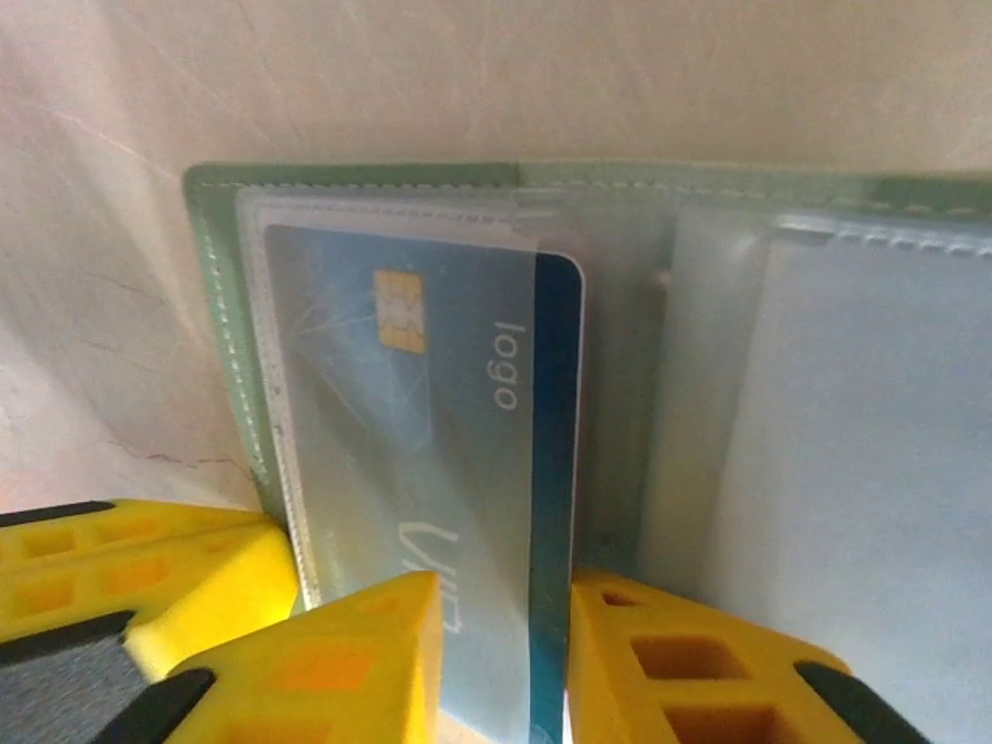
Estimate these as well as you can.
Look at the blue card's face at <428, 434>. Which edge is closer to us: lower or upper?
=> Upper
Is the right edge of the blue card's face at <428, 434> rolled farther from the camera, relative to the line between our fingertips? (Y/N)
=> N
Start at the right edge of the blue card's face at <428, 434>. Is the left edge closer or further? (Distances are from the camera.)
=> Further
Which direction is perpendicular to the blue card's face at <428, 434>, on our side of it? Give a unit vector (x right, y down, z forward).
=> x=-0.45, y=0.30, z=-0.84
